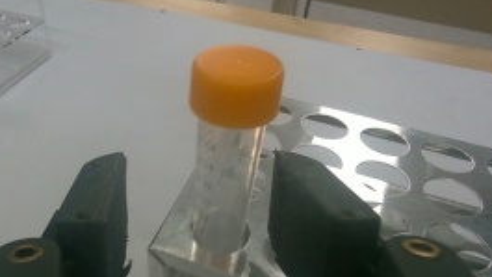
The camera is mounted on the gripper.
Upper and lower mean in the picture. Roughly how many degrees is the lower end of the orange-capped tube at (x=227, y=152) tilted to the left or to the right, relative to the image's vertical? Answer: left by 7°
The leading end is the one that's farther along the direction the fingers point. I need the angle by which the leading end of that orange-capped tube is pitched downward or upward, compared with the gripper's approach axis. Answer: down by 63°
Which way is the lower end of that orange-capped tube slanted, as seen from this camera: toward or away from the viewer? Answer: away
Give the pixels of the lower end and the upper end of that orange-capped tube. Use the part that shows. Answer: (x=215, y=253) and (x=240, y=46)
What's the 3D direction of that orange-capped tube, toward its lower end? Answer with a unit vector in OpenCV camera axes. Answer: x=-0.12, y=0.79, z=0.61
